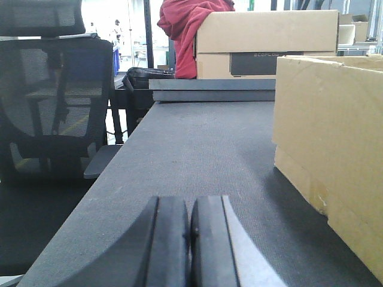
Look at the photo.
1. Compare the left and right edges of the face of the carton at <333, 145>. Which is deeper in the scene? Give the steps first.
Normal (right, down, forward): x=-0.99, y=0.08, z=-0.07
Result: left
